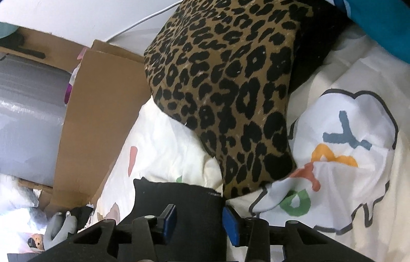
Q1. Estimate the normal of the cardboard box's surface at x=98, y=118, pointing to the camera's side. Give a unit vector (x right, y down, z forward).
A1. [0.25, 0.76, -0.61]

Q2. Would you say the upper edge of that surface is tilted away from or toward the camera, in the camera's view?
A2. toward the camera

